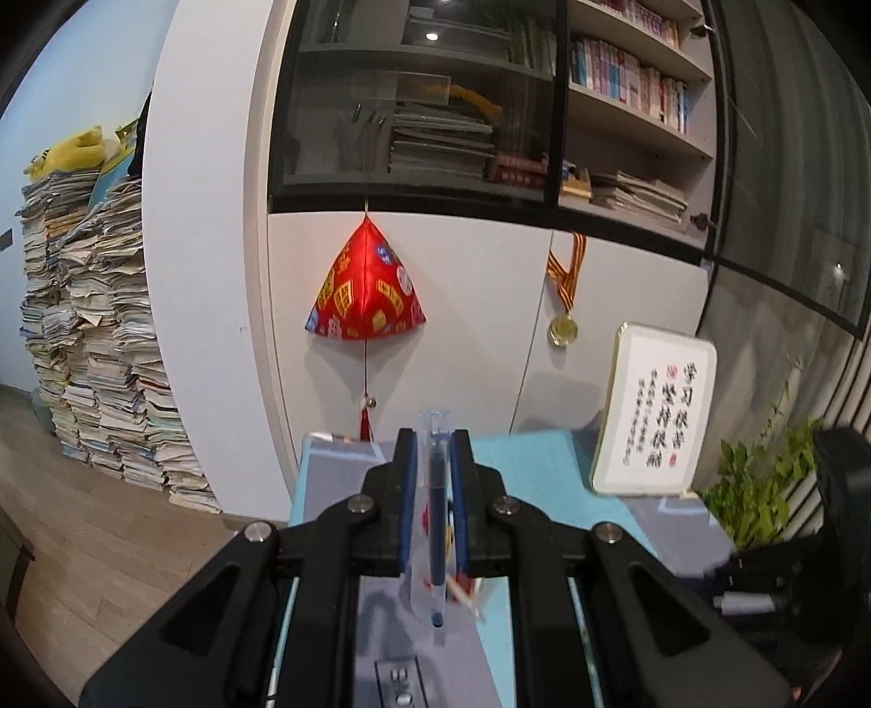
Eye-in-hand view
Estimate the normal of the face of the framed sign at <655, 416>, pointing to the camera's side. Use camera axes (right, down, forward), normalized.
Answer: x=-0.10, y=0.00, z=-1.00
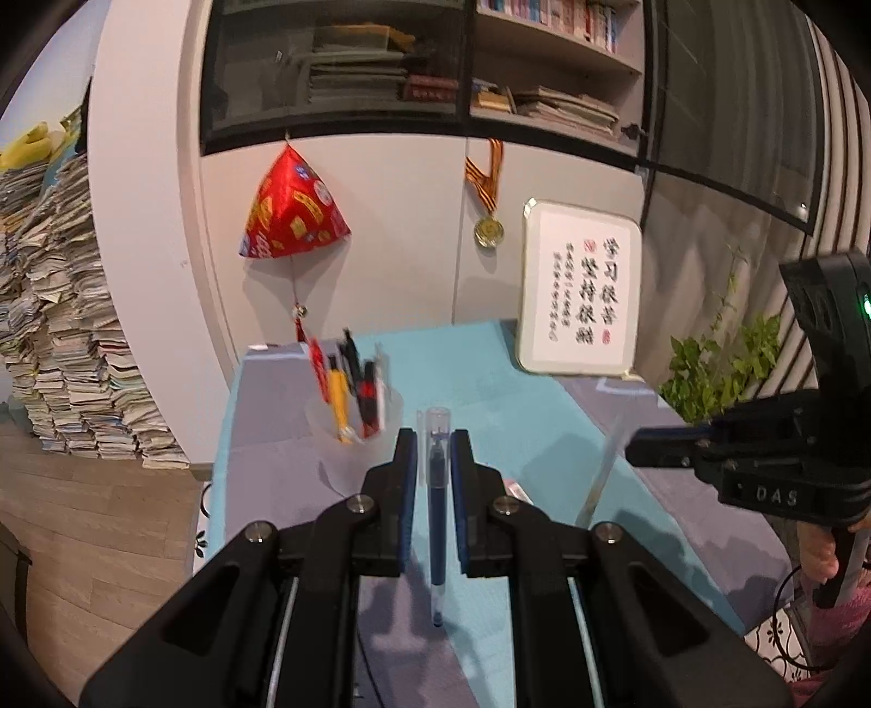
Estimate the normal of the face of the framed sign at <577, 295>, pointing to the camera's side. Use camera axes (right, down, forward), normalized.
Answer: x=0.01, y=0.16, z=-0.99
